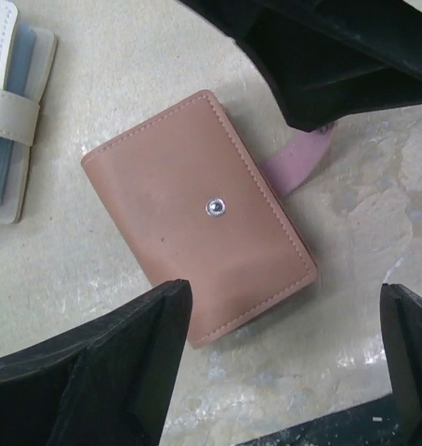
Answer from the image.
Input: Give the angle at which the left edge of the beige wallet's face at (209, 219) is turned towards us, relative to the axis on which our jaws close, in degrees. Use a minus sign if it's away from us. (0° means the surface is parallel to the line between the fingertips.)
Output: 1
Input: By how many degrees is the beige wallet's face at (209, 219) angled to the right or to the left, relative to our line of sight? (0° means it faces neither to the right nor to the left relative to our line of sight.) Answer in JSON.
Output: {"direction": "left", "degrees": 11}
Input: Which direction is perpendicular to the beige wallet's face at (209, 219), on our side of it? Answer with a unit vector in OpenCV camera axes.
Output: x=-0.20, y=-0.07, z=-0.98
